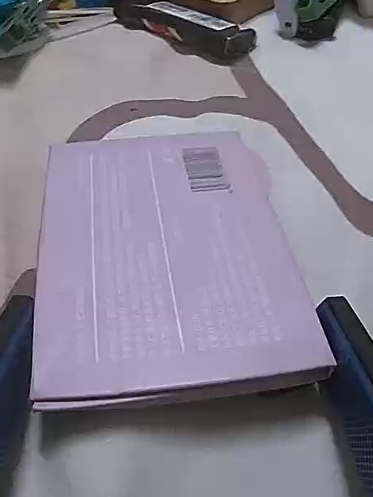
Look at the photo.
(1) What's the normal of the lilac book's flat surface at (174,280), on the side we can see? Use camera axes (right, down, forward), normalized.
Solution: x=-0.01, y=-0.68, z=-0.74
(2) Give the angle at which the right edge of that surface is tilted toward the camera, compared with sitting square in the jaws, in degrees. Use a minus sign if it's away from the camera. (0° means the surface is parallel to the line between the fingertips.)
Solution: 1
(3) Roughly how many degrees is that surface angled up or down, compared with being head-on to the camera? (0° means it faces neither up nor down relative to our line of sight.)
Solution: 39 deg up
